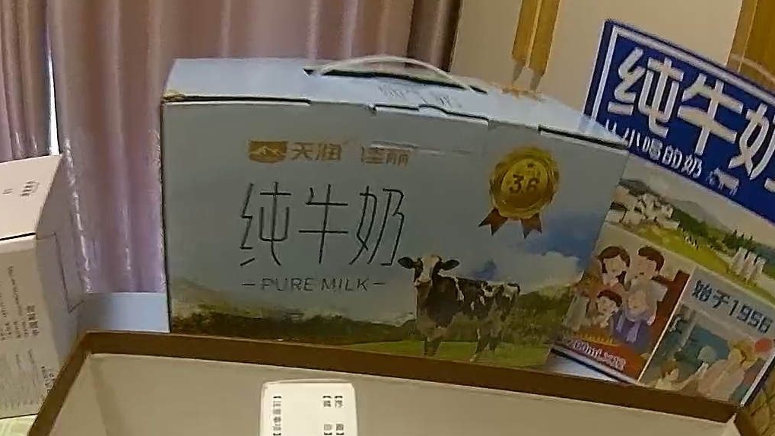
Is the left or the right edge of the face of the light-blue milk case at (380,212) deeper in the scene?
Right.
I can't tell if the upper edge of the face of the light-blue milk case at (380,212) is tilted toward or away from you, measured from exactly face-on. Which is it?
Toward.
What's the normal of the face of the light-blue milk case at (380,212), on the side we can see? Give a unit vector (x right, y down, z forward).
(0.28, 0.44, -0.86)
